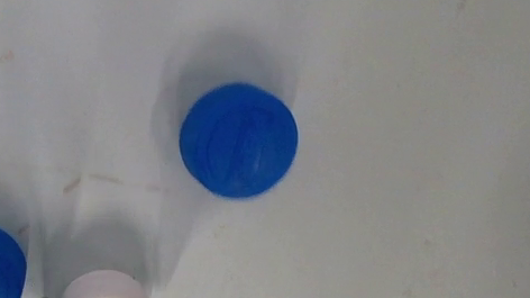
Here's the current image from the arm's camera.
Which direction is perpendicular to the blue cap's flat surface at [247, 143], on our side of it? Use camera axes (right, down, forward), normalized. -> x=0.25, y=0.07, z=-0.97
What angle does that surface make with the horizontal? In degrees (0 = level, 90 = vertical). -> 13°.
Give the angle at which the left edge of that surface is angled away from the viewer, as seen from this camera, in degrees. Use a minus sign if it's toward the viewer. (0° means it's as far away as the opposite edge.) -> -12
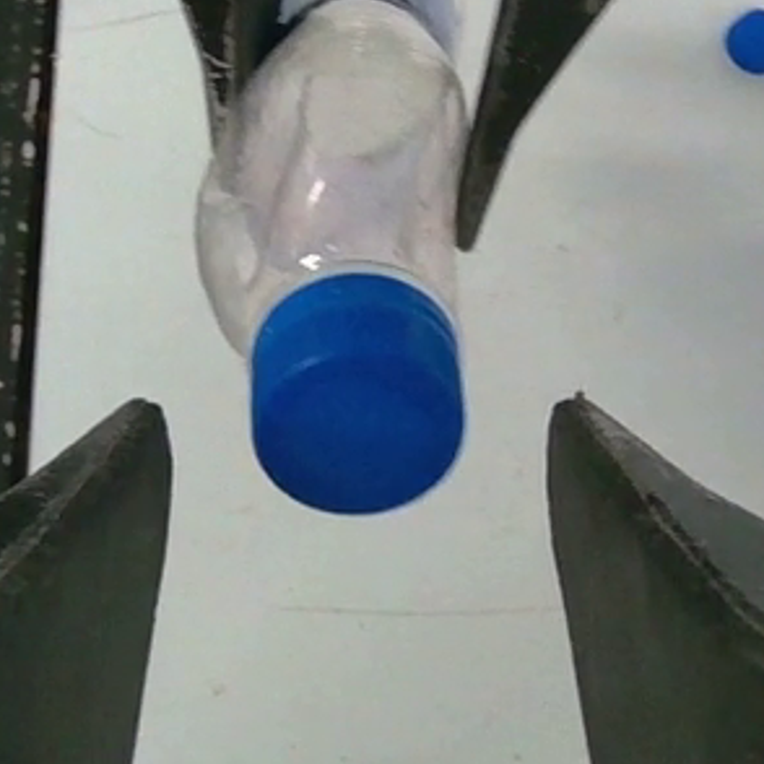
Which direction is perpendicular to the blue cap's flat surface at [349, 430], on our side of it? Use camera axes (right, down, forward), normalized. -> x=0.04, y=0.47, z=-0.88
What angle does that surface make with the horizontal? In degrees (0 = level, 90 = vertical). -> 42°.
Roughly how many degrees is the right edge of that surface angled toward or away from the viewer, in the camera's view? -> Away by 1°.
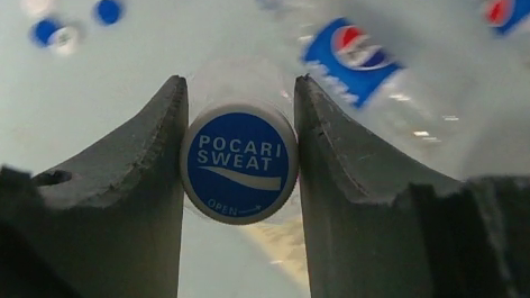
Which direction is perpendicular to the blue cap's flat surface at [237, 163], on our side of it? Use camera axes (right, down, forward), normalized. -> x=0.02, y=0.02, z=-1.00
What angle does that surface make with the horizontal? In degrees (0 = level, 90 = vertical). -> 15°.
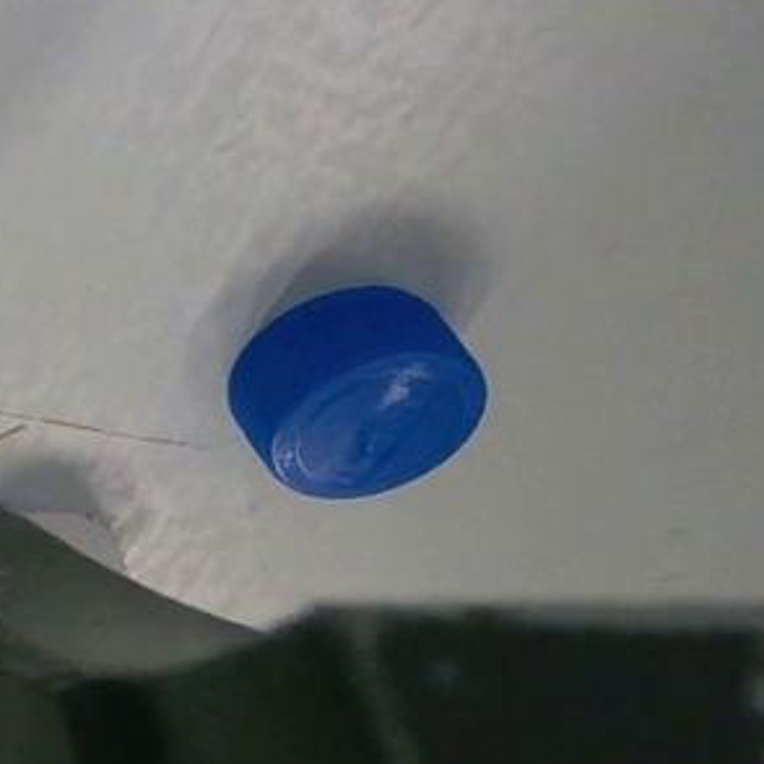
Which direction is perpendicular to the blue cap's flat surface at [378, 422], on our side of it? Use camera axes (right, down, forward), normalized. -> x=0.40, y=0.65, z=-0.64
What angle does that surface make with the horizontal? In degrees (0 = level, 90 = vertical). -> 3°.
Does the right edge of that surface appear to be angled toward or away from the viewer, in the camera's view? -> Away.
